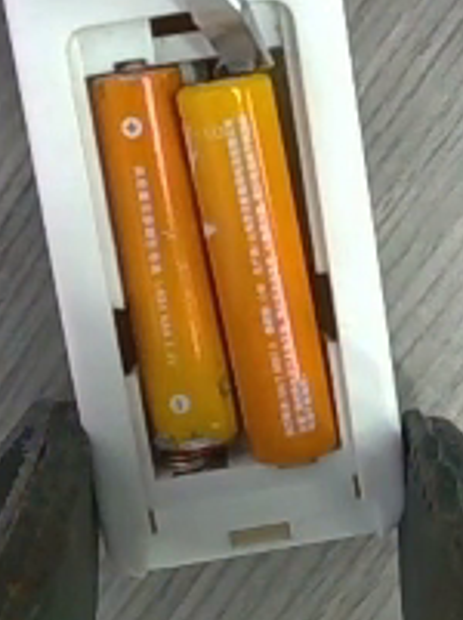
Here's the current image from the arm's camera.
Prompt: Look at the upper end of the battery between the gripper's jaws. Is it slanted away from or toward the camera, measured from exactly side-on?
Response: Toward

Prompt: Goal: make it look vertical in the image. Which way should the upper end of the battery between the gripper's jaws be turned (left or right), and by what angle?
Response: Turn it right by 12°

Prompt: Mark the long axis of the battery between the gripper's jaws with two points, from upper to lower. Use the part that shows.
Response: (218, 79) and (303, 463)

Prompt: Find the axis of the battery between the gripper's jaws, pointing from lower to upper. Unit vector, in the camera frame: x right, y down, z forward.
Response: x=-0.22, y=-0.95, z=-0.22

